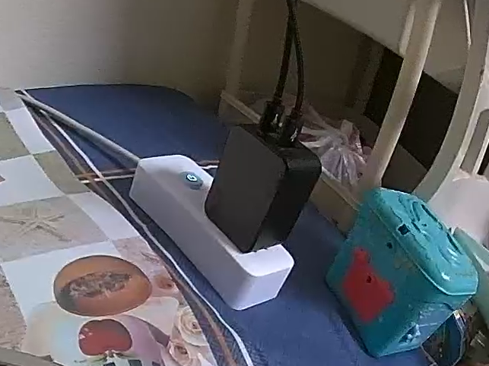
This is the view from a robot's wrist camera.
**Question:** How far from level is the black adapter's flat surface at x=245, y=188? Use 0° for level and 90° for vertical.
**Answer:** 86°

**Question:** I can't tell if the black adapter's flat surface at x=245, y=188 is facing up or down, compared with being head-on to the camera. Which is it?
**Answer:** down

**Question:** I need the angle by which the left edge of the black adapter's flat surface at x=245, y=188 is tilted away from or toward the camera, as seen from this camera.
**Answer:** away from the camera by 37°

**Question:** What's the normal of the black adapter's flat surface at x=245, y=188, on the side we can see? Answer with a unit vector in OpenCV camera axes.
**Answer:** (-0.59, 0.14, -0.79)

